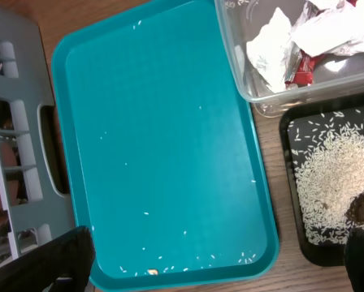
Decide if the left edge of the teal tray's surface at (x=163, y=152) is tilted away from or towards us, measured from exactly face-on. Away.
